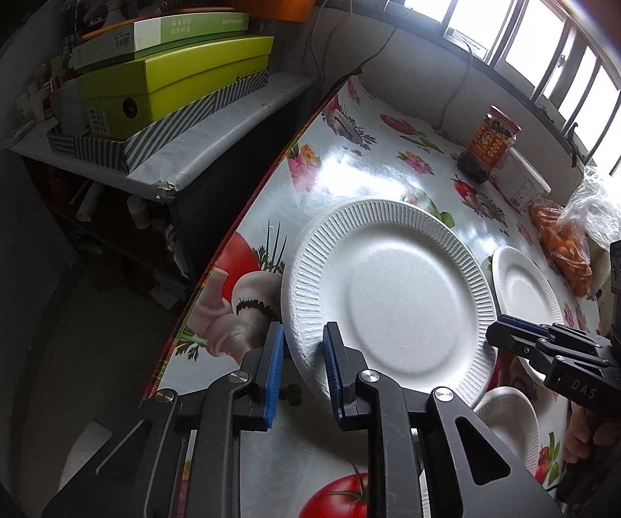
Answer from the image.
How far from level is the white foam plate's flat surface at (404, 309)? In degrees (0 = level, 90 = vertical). 3 degrees
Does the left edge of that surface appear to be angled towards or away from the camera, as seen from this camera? towards
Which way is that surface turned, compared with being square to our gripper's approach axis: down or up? up
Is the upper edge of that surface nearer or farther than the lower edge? farther
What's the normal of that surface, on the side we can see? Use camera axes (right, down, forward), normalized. (0.21, -0.50, -0.84)
